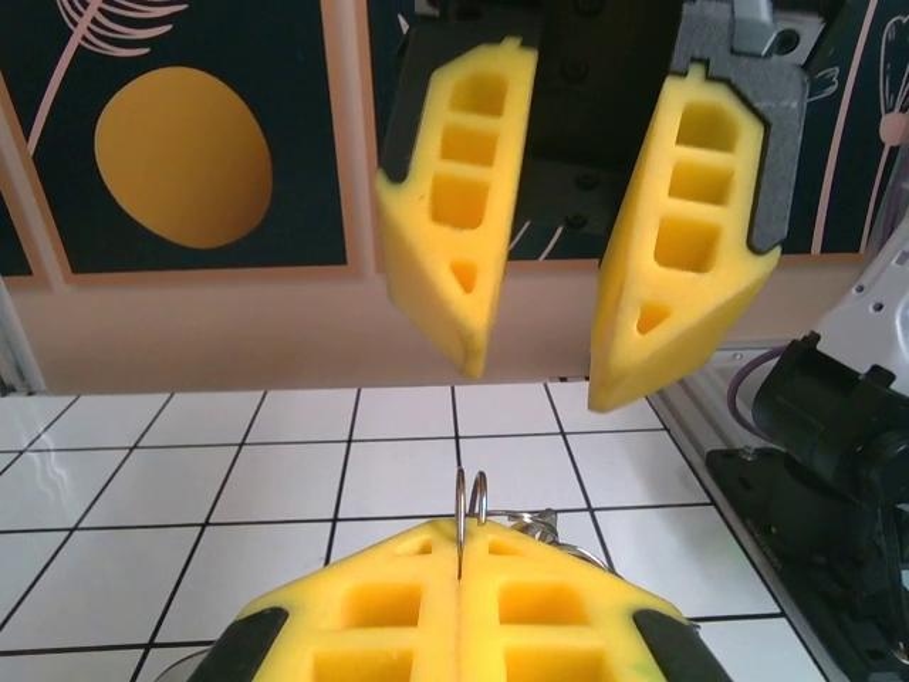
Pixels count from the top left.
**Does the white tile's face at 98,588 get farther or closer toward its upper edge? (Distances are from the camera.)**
Farther.

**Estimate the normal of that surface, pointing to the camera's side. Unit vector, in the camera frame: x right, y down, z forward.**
(-0.01, -0.89, -0.46)

